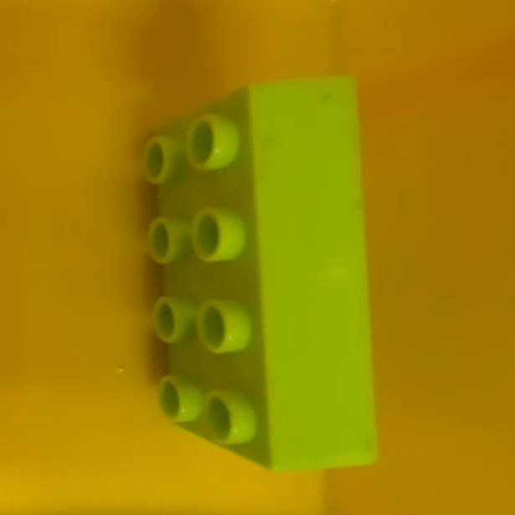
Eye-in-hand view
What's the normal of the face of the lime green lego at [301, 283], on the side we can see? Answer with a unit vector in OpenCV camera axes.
x=0.58, y=0.00, z=-0.81
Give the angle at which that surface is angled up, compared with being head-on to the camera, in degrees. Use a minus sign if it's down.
-3
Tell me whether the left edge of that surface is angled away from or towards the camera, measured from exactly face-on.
Towards.
